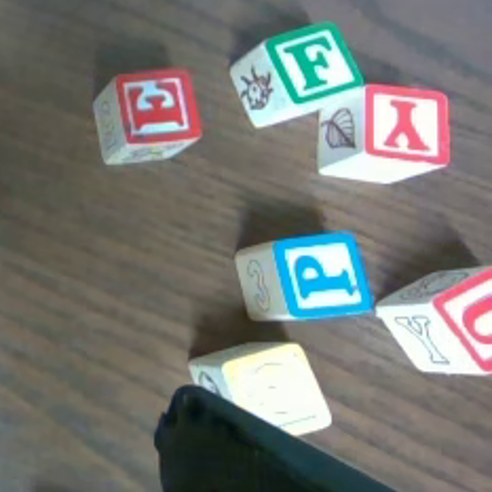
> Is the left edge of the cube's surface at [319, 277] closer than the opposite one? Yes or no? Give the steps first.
Normal (right, down, forward): x=0.43, y=-0.15, z=-0.89
Result: yes
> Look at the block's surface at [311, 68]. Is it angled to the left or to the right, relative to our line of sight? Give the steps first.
Normal (right, down, forward): x=0.42, y=-0.15, z=-0.89
Result: right
